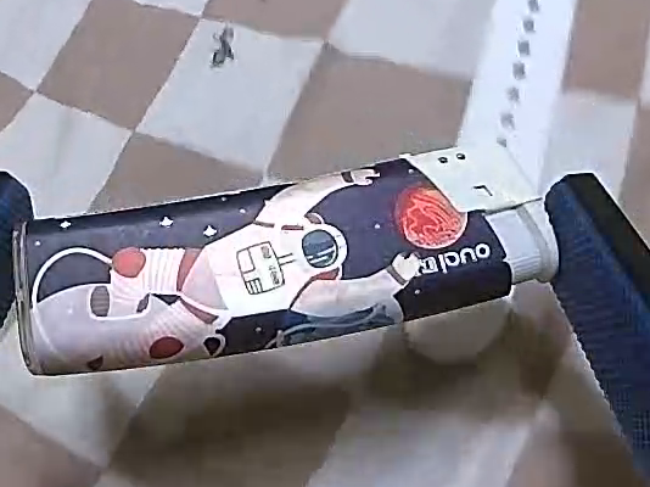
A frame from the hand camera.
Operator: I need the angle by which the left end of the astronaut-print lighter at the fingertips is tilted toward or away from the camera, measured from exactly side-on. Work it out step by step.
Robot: Ends: left column 16, row 315; right column 545, row 198
Axis, right to left (right, down, forward): (-0.96, 0.23, -0.15)
Result: toward by 6°
